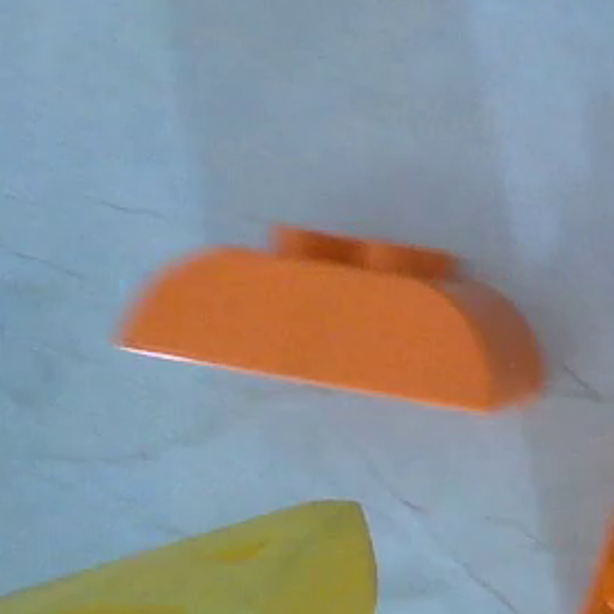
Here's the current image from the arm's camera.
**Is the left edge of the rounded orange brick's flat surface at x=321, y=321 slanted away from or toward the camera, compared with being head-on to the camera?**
away

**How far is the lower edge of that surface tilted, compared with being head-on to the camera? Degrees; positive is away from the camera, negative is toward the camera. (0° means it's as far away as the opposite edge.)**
1

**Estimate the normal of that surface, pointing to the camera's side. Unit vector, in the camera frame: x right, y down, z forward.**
(-0.47, 0.01, -0.88)

